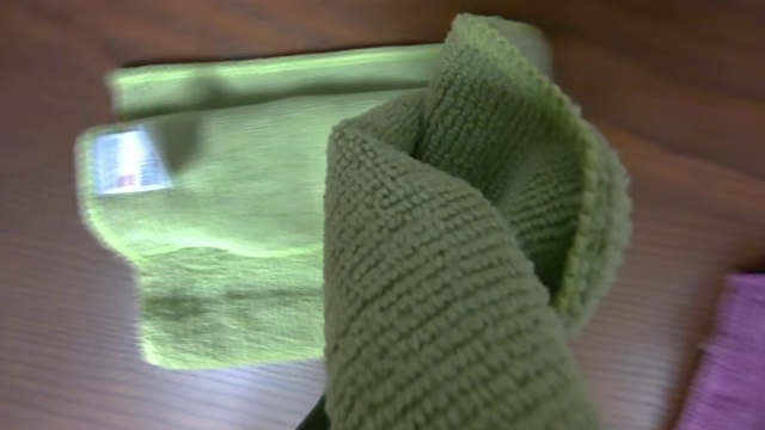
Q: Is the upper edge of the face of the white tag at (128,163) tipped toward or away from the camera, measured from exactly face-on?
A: toward
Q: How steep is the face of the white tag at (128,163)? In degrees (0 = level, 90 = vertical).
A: 5 degrees
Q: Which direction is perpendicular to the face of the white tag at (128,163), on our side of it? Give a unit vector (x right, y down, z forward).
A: [0.07, 0.24, -0.97]
